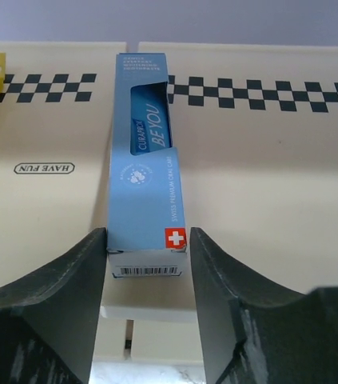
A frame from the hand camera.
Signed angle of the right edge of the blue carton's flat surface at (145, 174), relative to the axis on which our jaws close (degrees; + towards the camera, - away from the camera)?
-1
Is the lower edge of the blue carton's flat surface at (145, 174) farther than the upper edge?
No
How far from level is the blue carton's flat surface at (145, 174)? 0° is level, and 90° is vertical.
0 degrees
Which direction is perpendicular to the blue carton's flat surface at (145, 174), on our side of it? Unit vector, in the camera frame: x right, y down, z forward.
[0.03, -0.58, -0.82]
